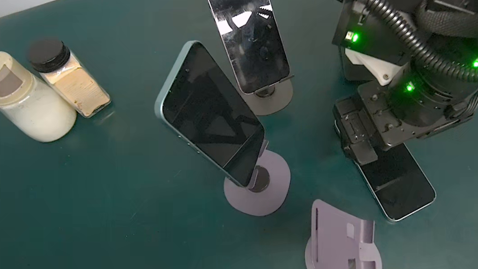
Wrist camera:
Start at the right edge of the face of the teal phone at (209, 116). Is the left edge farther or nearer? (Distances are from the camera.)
nearer
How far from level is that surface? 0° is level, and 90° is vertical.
70°
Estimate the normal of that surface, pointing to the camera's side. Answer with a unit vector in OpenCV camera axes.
x=0.82, y=0.07, z=-0.56
